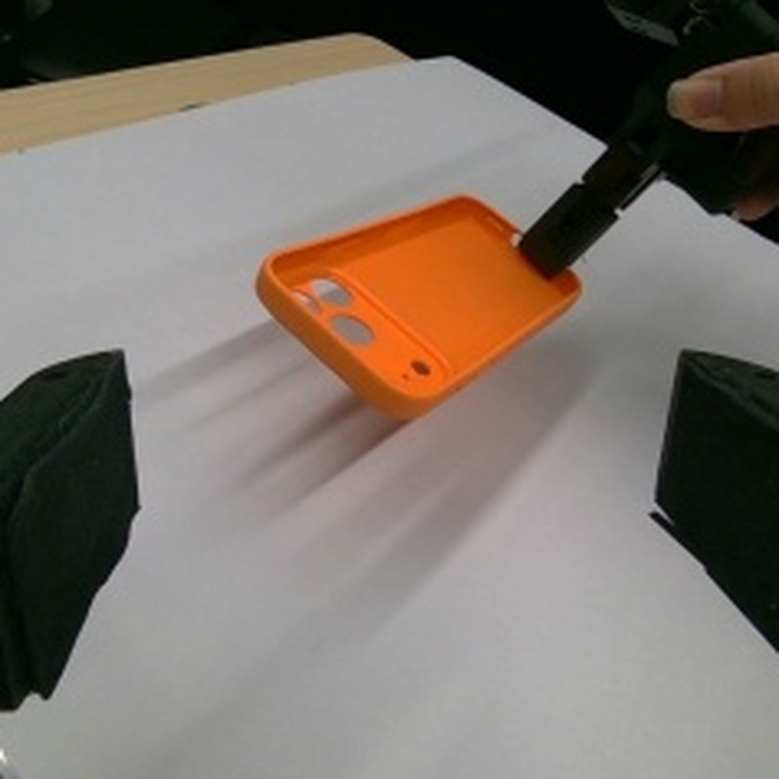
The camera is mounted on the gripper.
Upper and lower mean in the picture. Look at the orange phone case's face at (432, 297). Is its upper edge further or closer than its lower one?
Further.
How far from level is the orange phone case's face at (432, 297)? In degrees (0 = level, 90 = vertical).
5°.
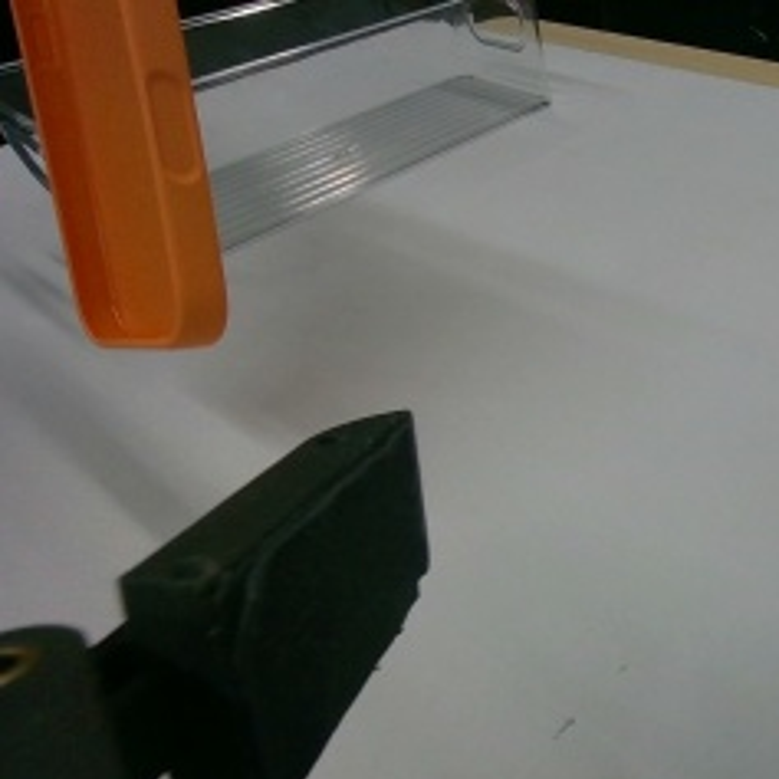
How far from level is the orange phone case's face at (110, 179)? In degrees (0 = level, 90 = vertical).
62°.
